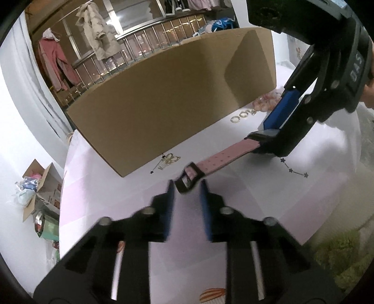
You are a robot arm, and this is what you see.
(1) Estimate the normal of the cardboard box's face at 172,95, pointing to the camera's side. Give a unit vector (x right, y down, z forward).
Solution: x=0.43, y=0.59, z=-0.69
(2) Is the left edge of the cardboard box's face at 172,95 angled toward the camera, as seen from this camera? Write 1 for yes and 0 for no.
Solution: 1
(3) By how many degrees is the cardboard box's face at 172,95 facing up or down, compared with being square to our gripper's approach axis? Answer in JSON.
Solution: {"direction": "down", "degrees": 24}
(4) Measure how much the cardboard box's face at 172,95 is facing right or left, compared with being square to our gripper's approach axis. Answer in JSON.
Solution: {"direction": "right", "degrees": 27}
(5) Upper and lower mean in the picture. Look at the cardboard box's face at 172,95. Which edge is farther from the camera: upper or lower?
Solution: lower
